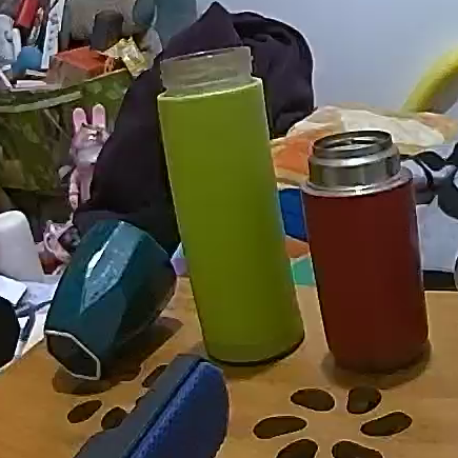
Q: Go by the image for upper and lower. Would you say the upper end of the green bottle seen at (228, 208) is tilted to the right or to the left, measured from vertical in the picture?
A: to the left
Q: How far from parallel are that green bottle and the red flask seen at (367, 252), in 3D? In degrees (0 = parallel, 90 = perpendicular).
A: 1 deg
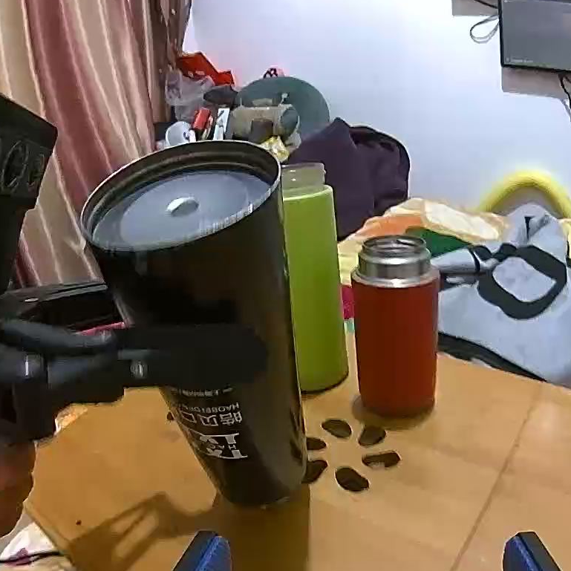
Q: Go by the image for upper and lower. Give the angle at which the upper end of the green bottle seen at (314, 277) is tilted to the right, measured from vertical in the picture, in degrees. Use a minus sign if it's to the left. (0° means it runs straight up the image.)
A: -6
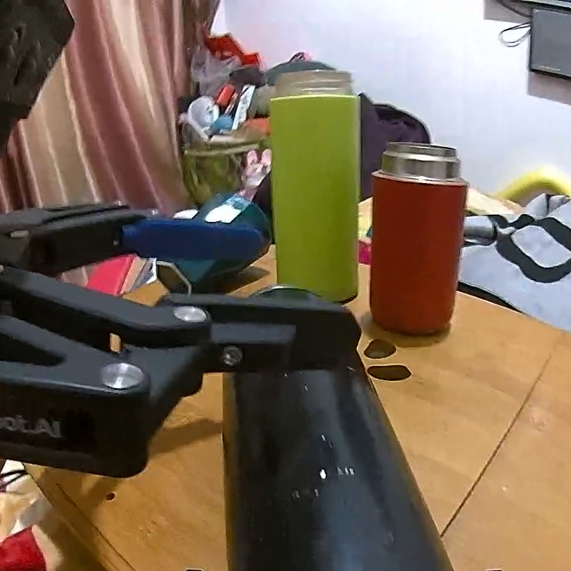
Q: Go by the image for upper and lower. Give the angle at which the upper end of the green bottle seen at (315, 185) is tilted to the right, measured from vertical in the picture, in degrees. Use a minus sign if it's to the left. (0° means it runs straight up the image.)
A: -1
